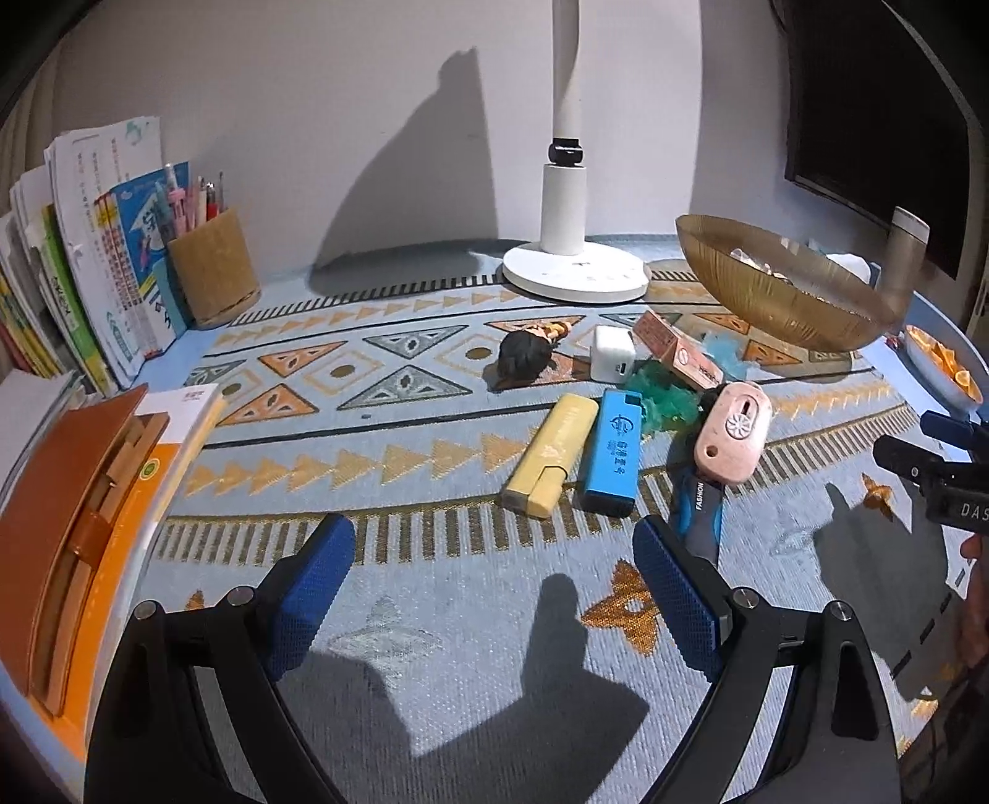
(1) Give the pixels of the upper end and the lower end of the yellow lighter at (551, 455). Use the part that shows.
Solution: (579, 392) and (522, 516)
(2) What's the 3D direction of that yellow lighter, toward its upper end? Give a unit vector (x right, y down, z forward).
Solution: (0.41, -0.59, 0.69)
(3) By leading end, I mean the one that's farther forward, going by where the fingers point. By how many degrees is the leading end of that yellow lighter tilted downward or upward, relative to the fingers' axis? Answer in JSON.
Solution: {"direction": "up", "degrees": 28}
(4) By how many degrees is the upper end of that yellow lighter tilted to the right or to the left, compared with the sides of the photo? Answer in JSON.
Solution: {"direction": "right", "degrees": 25}
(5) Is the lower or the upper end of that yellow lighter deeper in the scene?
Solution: Upper
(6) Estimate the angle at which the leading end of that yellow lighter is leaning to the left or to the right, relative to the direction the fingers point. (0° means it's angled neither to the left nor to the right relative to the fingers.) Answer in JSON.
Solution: {"direction": "right", "degrees": 28}
